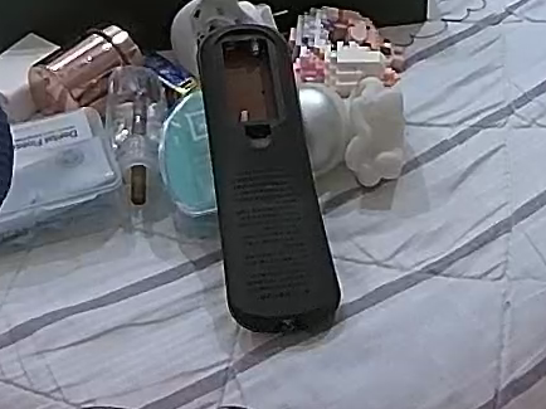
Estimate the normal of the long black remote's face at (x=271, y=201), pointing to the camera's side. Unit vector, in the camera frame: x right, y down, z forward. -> [0.05, -0.39, -0.92]
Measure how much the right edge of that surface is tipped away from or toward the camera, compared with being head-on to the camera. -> Away from the camera by 3°.
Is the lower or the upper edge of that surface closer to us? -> The lower edge.
